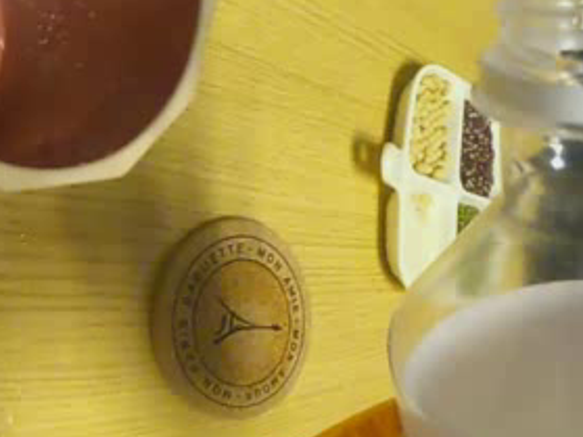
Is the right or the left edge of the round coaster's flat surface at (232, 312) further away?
Right
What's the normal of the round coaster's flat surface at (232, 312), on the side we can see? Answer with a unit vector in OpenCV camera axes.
[0.74, -0.04, -0.67]
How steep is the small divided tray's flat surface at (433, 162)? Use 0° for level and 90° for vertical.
12°
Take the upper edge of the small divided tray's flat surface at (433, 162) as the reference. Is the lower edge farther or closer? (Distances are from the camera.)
Closer
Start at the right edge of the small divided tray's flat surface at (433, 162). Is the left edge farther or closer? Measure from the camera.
Closer
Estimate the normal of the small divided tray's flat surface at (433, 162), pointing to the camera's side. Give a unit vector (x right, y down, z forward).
[0.62, -0.08, -0.78]
